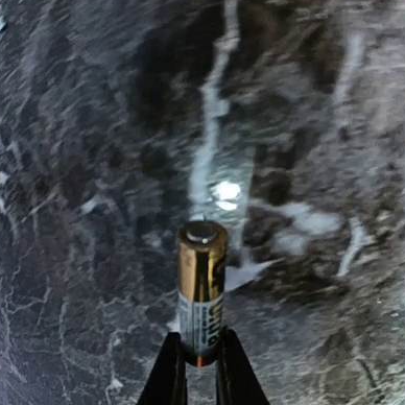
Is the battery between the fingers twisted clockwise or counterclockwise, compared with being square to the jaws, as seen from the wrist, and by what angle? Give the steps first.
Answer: Ends: upper (204, 220); lower (200, 366)
Axis, lower to upper (right, down, forward): x=0.01, y=-0.88, z=-0.47
Fingers: x=-0.02, y=-0.52, z=0.85
Result: 2 degrees clockwise
